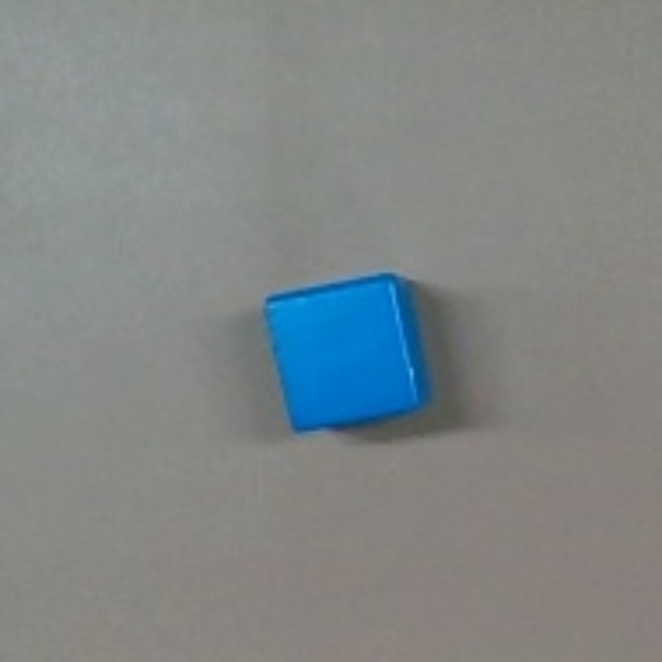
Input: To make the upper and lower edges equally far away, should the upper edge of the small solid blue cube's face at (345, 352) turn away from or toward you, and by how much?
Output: Turn it away from me by 3°.
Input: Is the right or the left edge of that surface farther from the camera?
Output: Left.
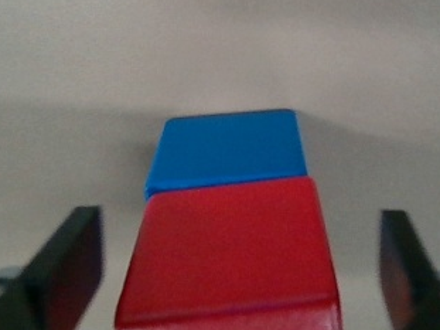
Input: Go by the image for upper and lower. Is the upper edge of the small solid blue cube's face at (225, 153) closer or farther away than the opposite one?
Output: Farther away.
